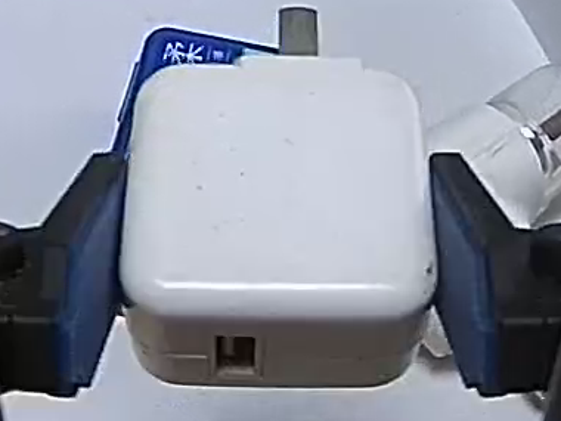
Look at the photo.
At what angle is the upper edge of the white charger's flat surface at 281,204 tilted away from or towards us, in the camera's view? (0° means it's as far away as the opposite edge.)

35° away.

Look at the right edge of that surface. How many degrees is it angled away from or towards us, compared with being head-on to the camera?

0°.

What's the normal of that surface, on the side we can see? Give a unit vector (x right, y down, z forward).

(-0.01, -0.57, -0.82)

